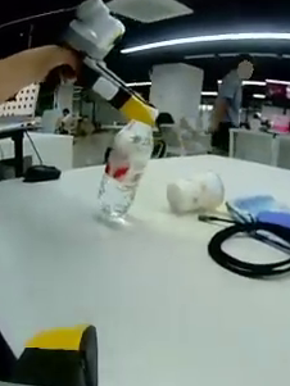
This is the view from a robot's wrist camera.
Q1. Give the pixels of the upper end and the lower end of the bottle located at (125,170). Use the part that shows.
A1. (143,122) and (108,219)

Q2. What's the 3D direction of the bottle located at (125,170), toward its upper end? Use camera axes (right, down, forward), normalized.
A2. x=0.34, y=-0.88, z=-0.34

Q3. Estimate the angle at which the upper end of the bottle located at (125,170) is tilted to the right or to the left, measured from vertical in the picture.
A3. 20 deg to the right

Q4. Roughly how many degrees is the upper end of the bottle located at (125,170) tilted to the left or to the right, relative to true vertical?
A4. 17 deg to the right

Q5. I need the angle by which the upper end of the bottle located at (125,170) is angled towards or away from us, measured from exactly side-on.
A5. 18 deg towards us

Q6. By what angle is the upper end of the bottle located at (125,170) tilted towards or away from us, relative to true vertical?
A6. 7 deg towards us

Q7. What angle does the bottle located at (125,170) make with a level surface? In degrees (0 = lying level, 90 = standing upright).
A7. 71 deg

